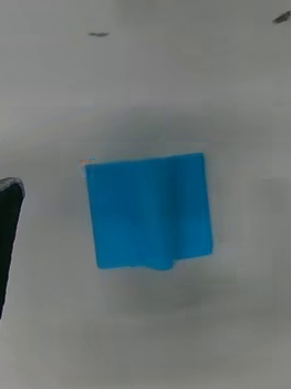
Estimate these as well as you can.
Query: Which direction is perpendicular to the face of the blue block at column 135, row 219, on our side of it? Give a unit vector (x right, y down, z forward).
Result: x=0.11, y=0.01, z=-0.99
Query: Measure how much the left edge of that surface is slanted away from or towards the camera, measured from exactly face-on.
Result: Towards by 5 degrees
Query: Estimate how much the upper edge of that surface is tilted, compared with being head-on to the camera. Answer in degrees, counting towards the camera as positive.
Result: 4
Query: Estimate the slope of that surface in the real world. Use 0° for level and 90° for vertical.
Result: 3 degrees
